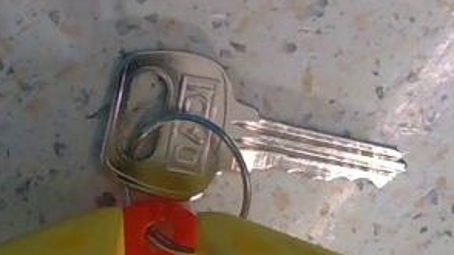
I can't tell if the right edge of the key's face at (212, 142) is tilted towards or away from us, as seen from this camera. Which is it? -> Away from us
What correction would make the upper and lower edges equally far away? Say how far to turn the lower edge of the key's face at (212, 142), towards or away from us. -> Turn it 8 degrees towards us
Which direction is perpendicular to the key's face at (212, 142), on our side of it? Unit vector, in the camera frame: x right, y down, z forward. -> (0.24, 0.12, -0.96)
